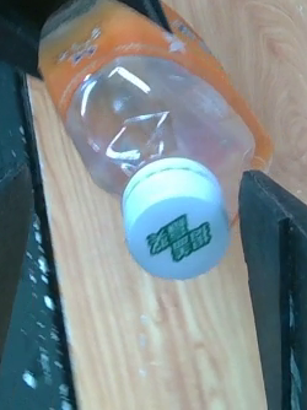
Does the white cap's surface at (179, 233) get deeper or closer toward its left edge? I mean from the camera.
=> Closer
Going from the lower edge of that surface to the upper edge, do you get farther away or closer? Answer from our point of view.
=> Closer
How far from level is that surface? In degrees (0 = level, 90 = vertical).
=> 44 degrees
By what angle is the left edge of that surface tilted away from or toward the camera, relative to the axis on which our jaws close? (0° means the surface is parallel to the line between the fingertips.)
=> 7 degrees toward
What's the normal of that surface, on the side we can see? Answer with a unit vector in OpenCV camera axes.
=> x=0.10, y=0.43, z=-0.90
